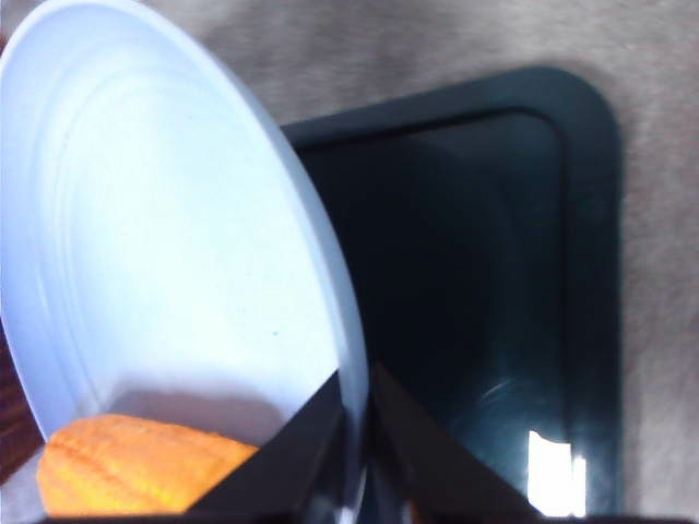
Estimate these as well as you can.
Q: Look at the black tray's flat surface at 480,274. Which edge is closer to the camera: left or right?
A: The right edge
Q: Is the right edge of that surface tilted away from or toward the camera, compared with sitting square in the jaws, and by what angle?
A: Toward the camera by 35°
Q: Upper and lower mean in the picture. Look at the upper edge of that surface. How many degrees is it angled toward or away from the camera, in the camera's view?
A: Toward the camera by 1°
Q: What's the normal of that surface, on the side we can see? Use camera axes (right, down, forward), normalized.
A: (-0.58, 0.00, -0.82)
